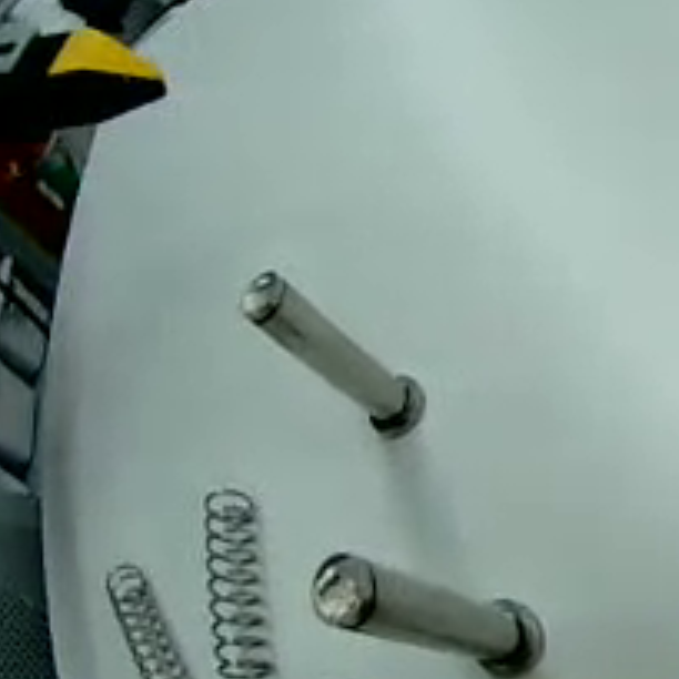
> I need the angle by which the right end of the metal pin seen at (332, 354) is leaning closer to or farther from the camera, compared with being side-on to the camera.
42° farther
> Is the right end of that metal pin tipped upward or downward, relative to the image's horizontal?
down
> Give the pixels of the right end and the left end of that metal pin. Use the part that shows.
(418, 421) and (249, 284)
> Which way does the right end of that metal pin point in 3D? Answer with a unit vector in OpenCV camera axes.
x=0.60, y=0.47, z=0.65
